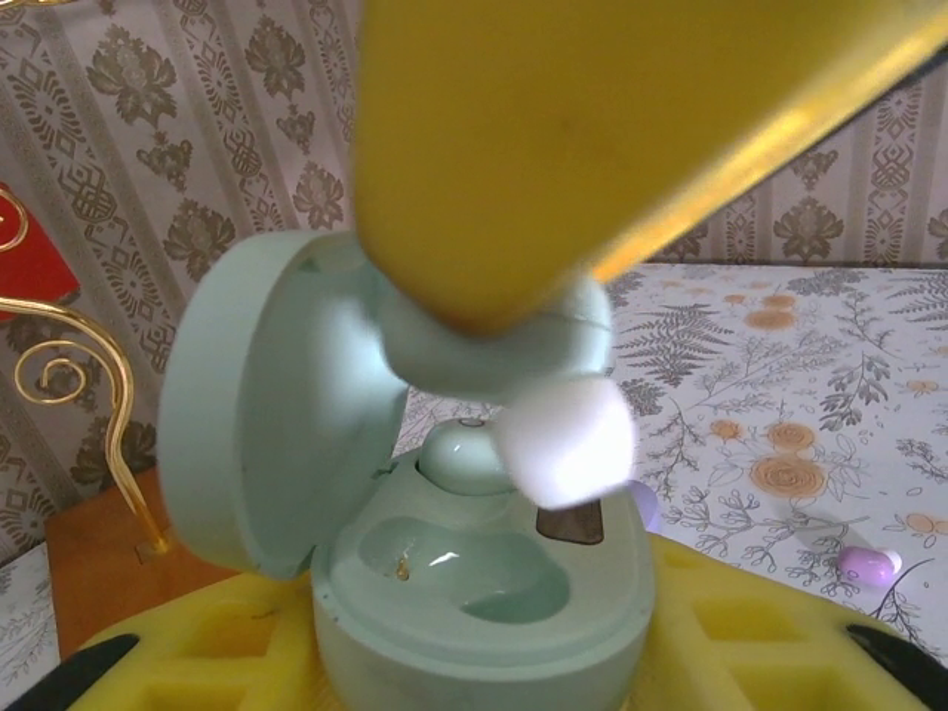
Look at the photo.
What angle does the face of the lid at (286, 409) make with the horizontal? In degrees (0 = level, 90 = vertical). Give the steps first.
Normal (right, down, forward): [0.98, 0.11, -0.16]
Up: [-0.16, -0.88, -0.45]
Result: 79 degrees.
